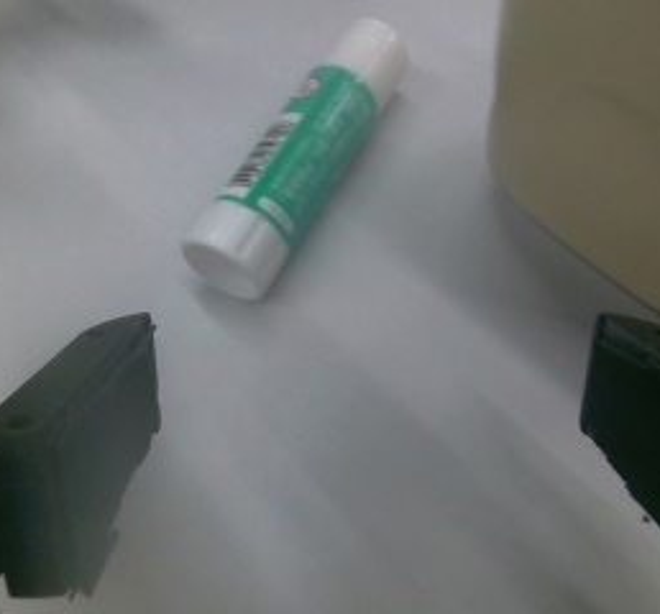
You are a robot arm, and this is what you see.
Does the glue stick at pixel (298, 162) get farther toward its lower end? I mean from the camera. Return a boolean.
false

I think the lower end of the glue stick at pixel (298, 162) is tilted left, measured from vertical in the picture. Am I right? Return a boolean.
true

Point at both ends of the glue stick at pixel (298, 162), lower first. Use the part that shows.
(212, 285) and (392, 28)

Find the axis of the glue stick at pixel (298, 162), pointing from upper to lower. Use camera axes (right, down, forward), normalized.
[-0.46, 0.80, -0.39]

